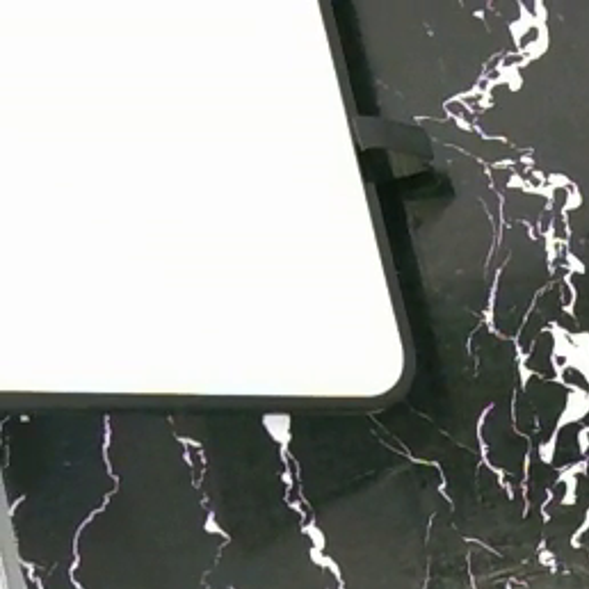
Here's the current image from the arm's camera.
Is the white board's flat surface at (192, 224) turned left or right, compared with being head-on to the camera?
right
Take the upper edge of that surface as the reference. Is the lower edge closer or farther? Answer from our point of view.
closer
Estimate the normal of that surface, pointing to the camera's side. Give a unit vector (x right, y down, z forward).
[0.46, -0.40, -0.79]
